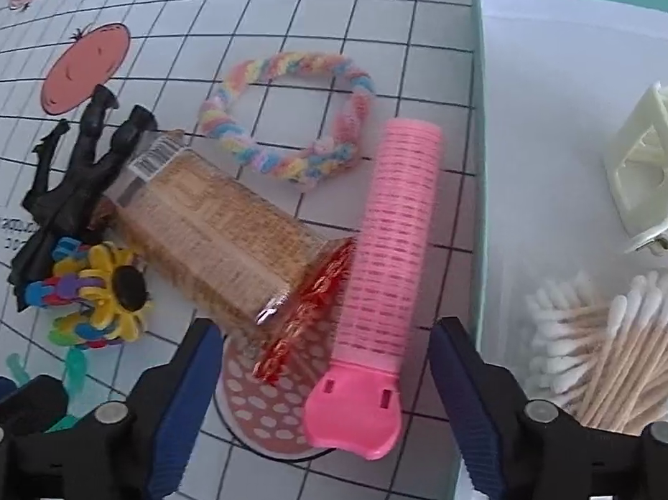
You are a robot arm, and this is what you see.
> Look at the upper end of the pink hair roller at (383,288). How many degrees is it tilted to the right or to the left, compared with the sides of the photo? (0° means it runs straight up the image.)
right by 12°
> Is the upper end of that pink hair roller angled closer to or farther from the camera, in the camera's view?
farther
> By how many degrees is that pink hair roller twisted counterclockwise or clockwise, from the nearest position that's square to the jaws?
CW by 16°
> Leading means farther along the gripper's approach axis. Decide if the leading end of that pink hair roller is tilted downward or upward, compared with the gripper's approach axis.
up
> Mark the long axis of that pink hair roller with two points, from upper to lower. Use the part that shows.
(415,120) and (344,453)
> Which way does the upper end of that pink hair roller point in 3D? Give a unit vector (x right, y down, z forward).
x=0.23, y=-0.94, z=0.24
